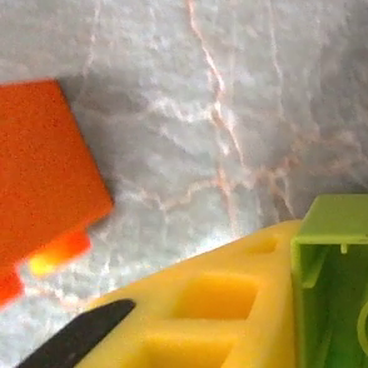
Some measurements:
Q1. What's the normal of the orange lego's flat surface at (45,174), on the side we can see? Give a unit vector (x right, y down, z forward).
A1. (0.81, -0.31, -0.49)

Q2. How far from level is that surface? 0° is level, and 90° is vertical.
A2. 90°

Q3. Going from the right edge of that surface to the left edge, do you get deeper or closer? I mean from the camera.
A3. closer

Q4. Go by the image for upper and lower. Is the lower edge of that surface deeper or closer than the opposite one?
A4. closer

